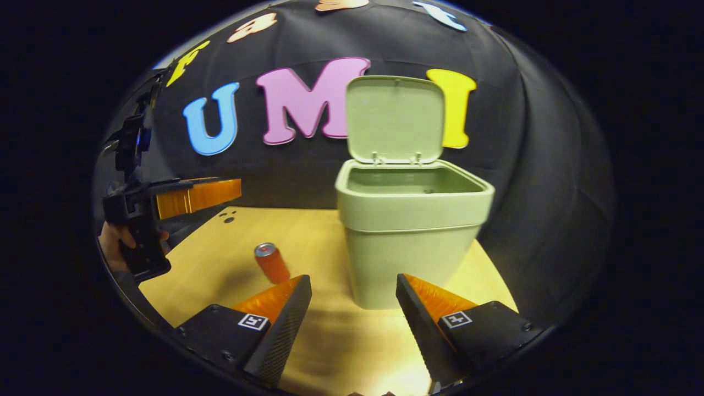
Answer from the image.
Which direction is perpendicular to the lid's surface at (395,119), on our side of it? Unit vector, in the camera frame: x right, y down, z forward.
[-0.06, 0.52, -0.85]
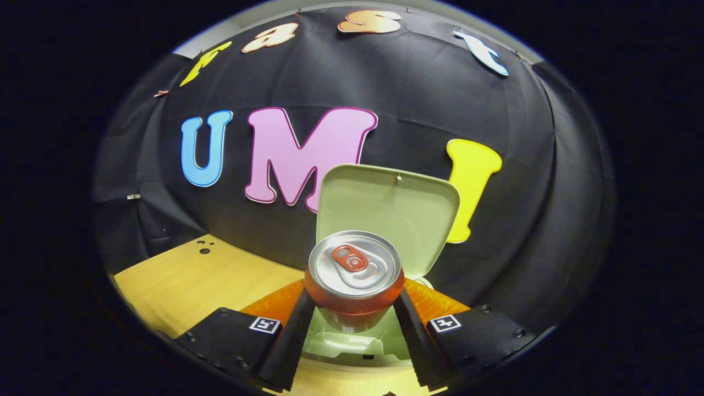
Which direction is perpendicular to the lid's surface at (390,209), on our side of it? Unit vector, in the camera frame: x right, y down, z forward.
[-0.13, 0.28, -0.95]
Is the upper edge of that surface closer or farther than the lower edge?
closer
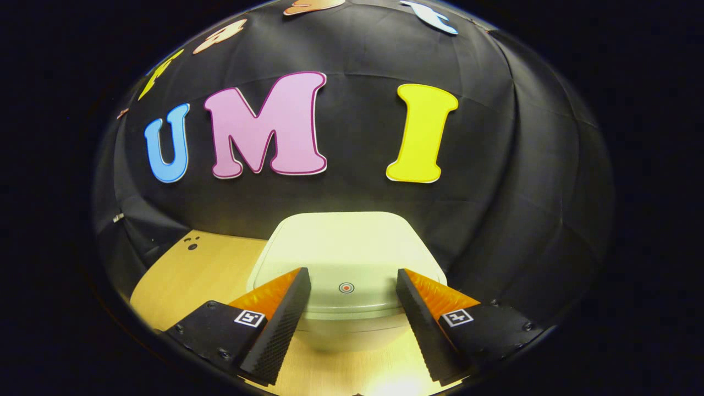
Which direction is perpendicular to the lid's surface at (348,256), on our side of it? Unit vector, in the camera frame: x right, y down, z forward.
[-0.02, -0.92, -0.39]
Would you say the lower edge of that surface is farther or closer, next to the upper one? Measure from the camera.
closer
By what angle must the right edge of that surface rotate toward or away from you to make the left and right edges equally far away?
turn it away from me by 3°
